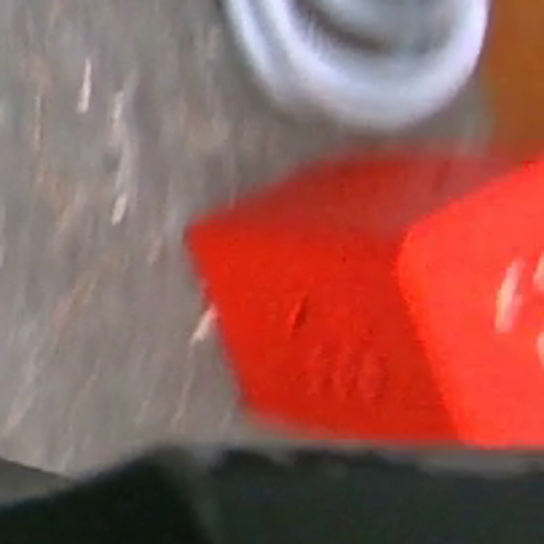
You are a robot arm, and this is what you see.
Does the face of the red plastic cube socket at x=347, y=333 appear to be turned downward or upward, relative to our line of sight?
downward

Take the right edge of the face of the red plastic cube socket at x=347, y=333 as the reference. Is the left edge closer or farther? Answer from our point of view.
farther

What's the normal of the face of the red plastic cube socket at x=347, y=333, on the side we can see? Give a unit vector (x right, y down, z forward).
x=-0.63, y=0.41, z=-0.65

